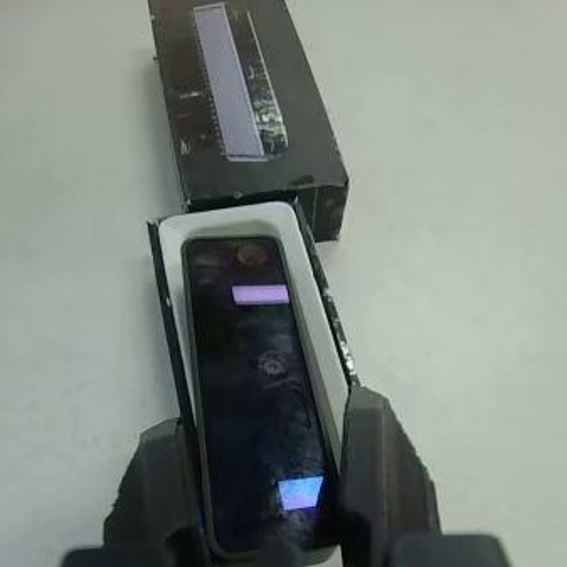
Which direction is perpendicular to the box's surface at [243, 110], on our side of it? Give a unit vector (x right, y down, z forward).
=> (0.03, -0.62, -0.78)
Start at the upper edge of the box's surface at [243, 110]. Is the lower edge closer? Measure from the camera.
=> yes
